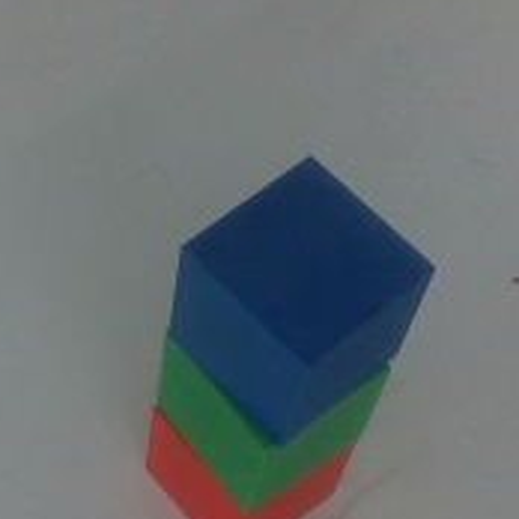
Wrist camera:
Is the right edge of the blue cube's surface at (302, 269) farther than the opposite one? Yep.
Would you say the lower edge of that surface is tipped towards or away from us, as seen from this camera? Towards us.
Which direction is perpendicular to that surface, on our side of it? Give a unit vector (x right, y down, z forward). [0.10, -0.52, -0.85]
